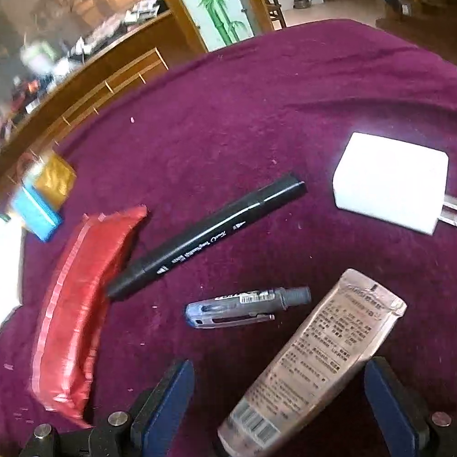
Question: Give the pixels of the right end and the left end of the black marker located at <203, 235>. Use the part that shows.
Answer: <303, 181> and <108, 296>

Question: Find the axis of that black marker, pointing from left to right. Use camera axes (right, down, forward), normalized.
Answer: x=0.87, y=-0.49, z=-0.10

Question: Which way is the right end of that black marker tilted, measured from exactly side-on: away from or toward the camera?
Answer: toward

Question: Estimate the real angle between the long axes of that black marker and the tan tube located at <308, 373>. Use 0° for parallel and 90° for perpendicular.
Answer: 22°

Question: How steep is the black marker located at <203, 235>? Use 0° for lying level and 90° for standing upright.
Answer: 0°

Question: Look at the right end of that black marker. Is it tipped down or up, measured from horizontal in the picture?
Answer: up

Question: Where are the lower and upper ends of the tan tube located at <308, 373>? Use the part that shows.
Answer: <228, 456> and <382, 283>

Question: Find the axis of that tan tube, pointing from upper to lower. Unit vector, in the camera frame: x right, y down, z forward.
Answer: x=-0.69, y=0.71, z=-0.15

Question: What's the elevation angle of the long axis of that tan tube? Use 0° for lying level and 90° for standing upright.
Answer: 0°

